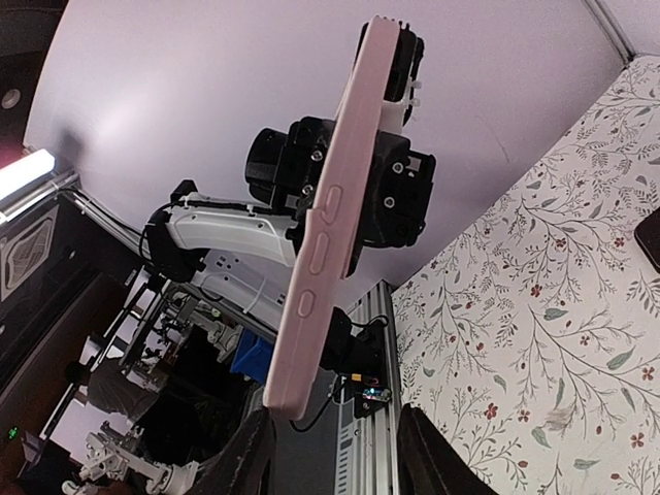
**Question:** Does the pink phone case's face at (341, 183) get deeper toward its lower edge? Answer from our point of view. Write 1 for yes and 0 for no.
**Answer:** 0

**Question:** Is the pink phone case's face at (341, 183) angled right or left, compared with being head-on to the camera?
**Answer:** Right

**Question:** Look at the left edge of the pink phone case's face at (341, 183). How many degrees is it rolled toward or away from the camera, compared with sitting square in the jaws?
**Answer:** Toward by 11 deg

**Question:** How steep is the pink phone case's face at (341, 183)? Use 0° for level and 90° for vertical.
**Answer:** 78 deg

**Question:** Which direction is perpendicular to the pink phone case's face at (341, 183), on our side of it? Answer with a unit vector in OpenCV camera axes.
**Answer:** [0.18, -0.13, -0.97]

